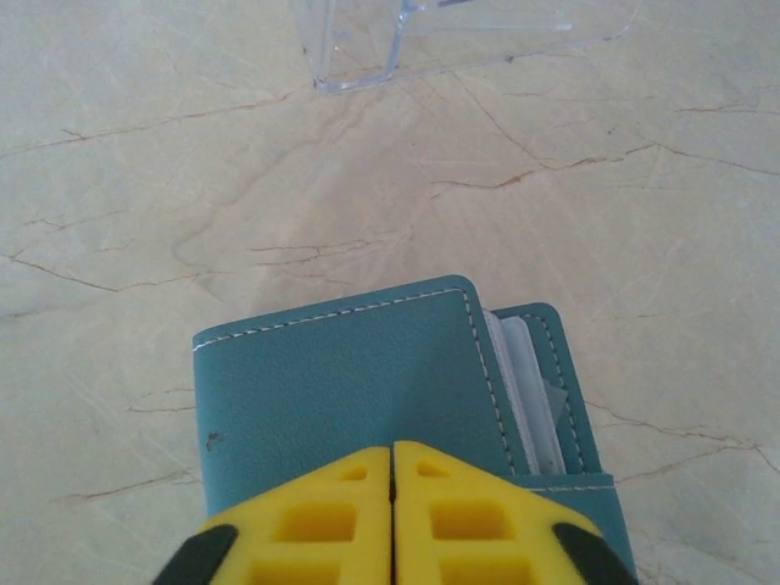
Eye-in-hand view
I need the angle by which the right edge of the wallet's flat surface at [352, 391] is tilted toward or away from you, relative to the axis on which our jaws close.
1° away
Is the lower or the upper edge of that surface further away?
Upper
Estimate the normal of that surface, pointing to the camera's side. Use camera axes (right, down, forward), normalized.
x=0.01, y=-0.34, z=-0.94
